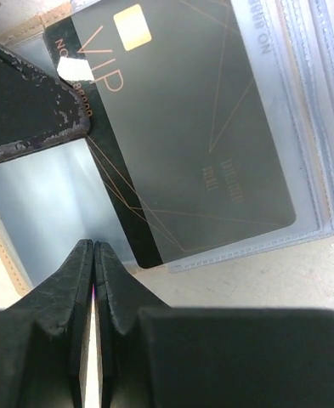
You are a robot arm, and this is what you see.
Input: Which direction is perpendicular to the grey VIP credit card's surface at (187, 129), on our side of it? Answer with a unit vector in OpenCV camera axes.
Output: [-0.05, 0.27, -0.96]
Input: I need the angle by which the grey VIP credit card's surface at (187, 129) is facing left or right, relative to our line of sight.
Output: 0 degrees
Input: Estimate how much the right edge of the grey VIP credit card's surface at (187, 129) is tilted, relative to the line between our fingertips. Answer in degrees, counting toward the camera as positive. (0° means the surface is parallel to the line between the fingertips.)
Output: 13
